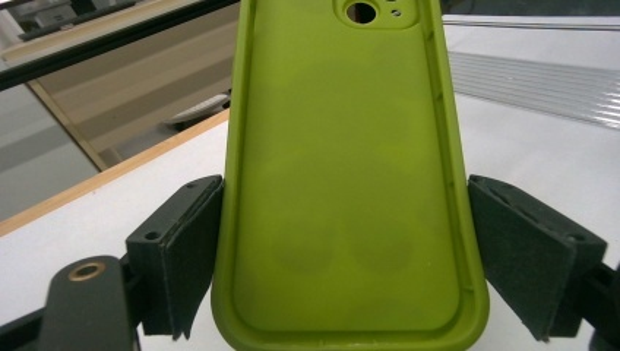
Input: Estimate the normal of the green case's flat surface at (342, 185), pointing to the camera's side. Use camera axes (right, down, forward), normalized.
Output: (-0.01, -0.28, -0.96)
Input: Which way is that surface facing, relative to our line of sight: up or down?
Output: Up.
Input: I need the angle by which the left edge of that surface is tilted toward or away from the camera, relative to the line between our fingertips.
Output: 0 degrees.
